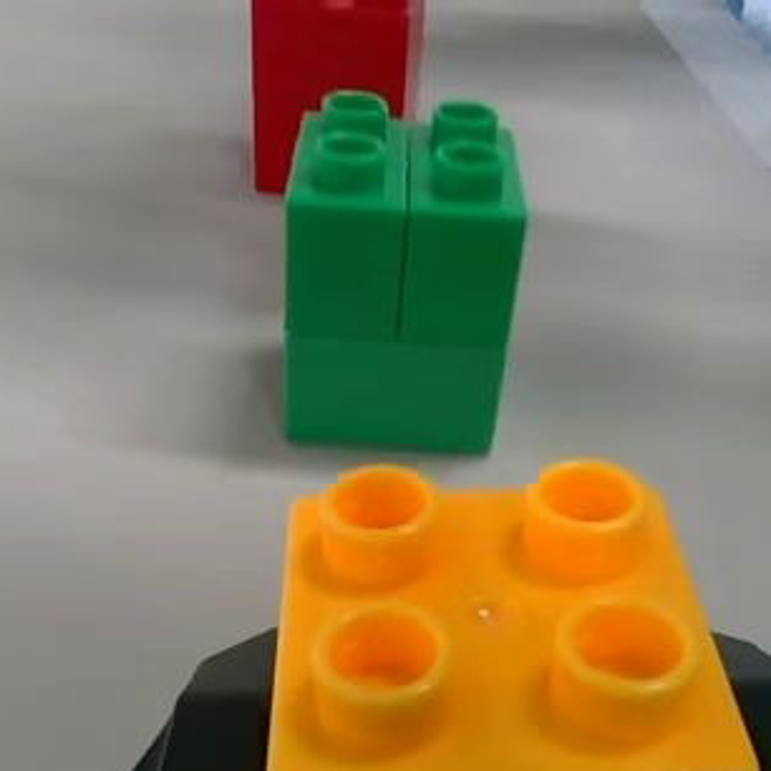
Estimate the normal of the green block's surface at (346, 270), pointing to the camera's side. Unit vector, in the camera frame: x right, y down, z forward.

(0.01, 0.46, -0.89)

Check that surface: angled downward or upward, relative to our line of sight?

down

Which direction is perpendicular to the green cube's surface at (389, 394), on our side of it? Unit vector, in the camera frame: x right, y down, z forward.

(0.00, 0.51, -0.86)

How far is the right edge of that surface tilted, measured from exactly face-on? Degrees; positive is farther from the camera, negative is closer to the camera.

0

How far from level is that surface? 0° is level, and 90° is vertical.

88 deg

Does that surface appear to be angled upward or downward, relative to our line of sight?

down

